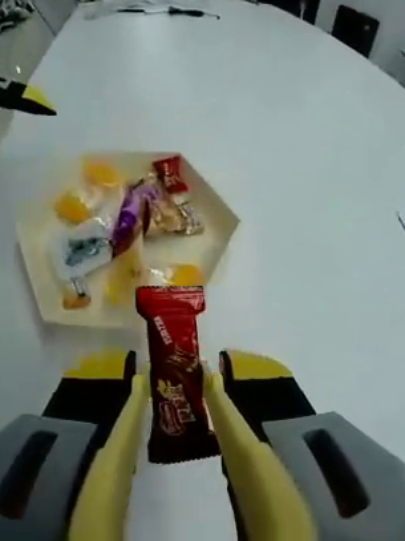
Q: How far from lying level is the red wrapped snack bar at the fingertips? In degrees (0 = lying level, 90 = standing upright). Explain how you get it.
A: Ends: upper (164,285); lower (186,462)
Axis, lower to upper (right, down, forward): x=-0.15, y=-0.90, z=0.41
Up: x=0.11, y=-0.44, z=-0.89
Result: 1 degree
